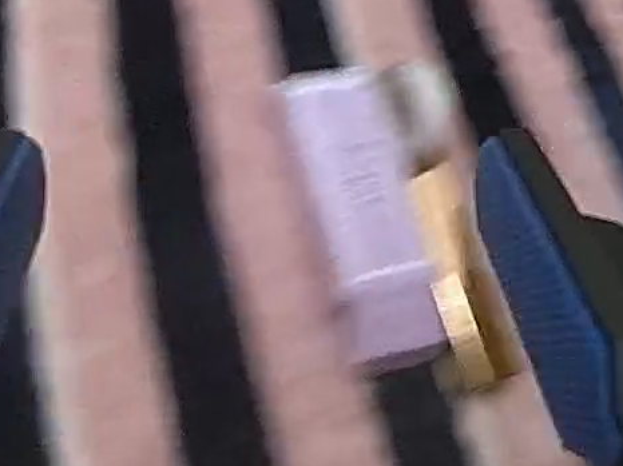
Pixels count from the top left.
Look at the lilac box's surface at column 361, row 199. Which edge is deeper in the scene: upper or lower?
Upper
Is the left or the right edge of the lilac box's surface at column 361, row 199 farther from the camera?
Right
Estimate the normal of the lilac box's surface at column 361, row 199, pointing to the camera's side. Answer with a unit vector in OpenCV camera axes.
x=0.28, y=-0.36, z=-0.89
